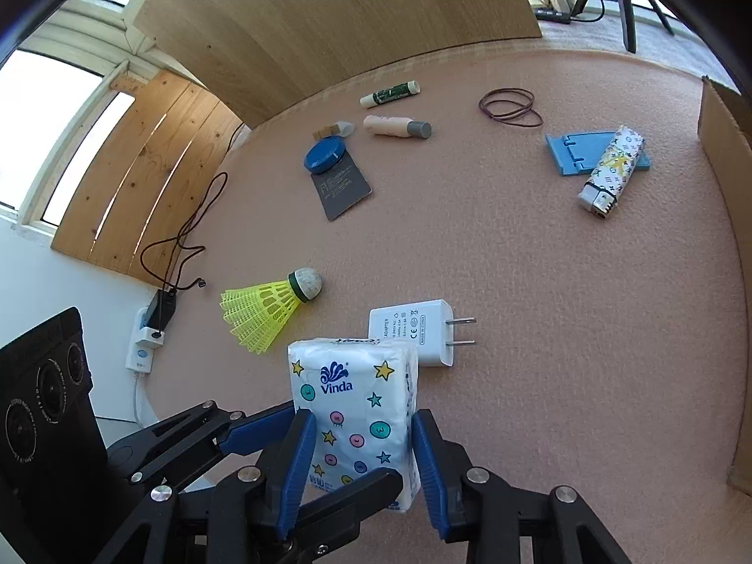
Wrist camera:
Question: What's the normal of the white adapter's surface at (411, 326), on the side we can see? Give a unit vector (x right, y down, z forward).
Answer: [-0.53, -0.36, -0.77]

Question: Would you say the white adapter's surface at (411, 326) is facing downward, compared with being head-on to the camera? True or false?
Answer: false

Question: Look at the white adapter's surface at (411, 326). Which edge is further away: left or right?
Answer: left

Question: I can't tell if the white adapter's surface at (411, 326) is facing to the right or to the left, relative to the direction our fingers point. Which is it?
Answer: left

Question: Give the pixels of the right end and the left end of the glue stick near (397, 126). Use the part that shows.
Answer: (431, 131) and (363, 124)

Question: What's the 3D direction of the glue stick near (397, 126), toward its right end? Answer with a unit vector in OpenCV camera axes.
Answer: [0.73, 0.40, -0.56]

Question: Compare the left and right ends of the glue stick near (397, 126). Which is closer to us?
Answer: right

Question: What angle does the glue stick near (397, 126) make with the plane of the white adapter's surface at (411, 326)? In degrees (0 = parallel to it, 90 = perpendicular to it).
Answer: 6 degrees

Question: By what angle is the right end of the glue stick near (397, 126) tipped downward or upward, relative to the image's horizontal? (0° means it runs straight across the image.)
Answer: down by 6 degrees

